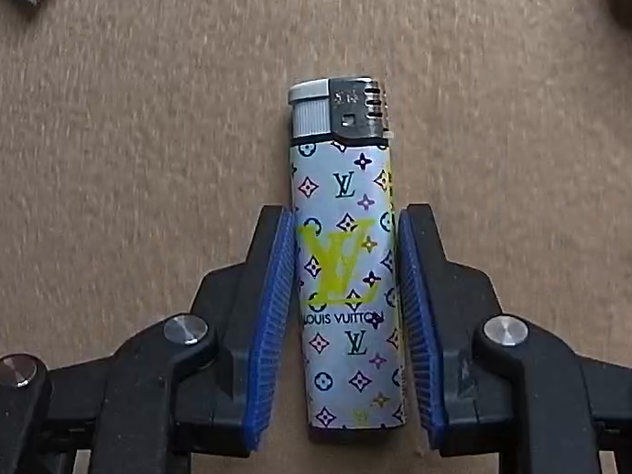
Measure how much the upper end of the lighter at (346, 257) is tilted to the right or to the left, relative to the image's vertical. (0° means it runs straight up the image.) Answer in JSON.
{"direction": "left", "degrees": 4}
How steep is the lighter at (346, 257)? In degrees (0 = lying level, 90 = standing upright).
1 deg.
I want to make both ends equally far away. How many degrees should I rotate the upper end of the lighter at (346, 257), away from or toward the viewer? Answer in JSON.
{"turn": "away", "degrees": 3}
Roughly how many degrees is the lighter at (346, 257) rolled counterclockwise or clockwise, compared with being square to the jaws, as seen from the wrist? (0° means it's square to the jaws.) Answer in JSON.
{"direction": "CCW", "degrees": 5}
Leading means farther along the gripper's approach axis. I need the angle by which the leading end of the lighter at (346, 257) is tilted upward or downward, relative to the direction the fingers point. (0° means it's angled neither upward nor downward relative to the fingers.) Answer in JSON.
{"direction": "up", "degrees": 59}
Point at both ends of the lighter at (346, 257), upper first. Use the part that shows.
(334, 77) and (358, 435)
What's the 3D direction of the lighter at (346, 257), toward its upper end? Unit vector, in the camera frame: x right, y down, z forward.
(-0.06, -1.00, 0.00)
